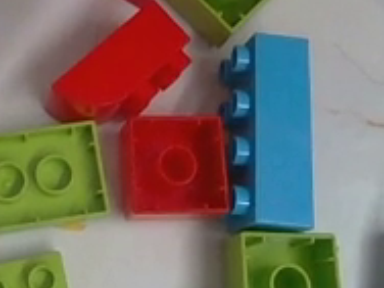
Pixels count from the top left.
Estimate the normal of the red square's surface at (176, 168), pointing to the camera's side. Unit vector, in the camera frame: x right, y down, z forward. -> [0.19, -0.19, -0.96]
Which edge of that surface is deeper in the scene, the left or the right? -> Right.
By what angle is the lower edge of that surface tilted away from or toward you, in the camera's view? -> 10° toward.
